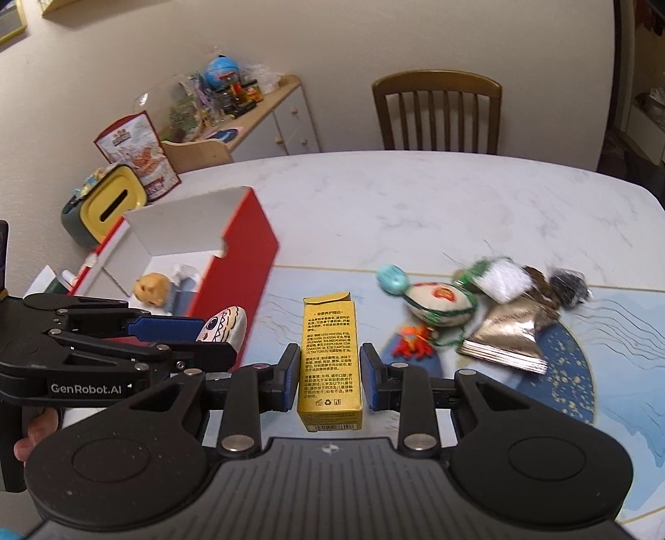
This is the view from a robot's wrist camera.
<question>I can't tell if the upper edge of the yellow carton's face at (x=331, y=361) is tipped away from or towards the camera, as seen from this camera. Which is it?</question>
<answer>Away.</answer>
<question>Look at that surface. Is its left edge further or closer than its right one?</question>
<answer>Further.</answer>
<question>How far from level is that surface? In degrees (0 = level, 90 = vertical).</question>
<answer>8 degrees.</answer>
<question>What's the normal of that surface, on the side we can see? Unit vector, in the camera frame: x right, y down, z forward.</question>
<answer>[-0.13, -0.73, -0.67]</answer>
